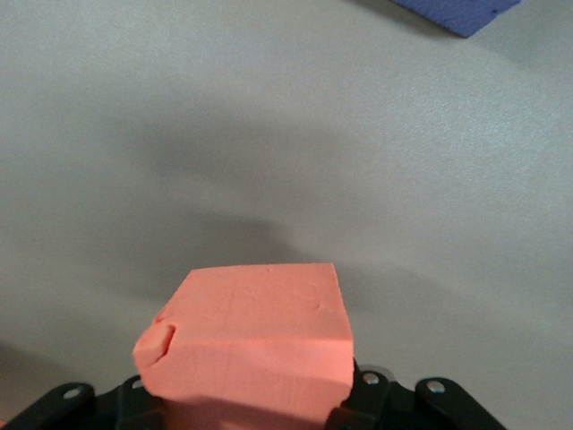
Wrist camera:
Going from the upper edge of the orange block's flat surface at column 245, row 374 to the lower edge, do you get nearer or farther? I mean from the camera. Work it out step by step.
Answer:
Normal (right, down, forward): (-0.03, 0.25, -0.97)
Result: farther
